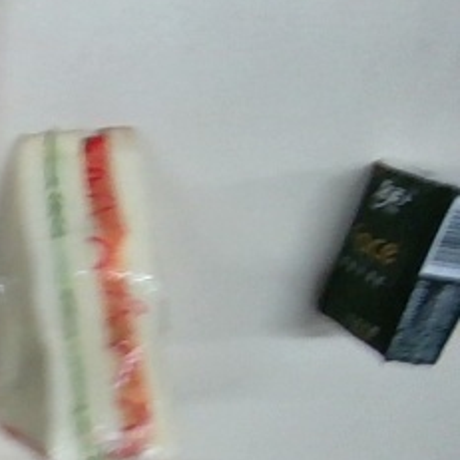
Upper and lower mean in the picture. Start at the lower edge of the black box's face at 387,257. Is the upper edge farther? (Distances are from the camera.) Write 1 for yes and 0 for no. 1
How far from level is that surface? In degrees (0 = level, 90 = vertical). 85 degrees
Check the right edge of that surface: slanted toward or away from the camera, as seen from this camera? toward
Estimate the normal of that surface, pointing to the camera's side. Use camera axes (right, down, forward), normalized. x=-0.85, y=-0.13, z=-0.50
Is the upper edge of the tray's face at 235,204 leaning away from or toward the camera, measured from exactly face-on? toward
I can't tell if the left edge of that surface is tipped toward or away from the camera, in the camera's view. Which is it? toward
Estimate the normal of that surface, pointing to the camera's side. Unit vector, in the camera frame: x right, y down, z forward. x=0.38, y=0.27, z=-0.89
